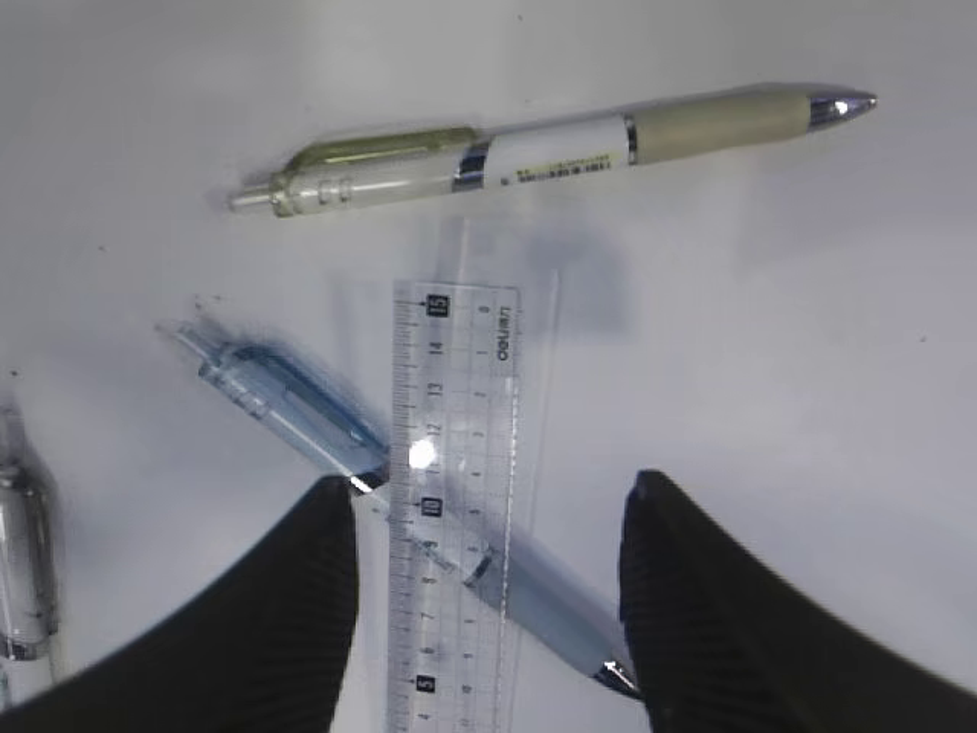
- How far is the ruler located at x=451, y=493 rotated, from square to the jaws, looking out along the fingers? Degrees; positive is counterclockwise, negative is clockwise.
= -1
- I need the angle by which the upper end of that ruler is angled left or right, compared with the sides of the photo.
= 0 degrees
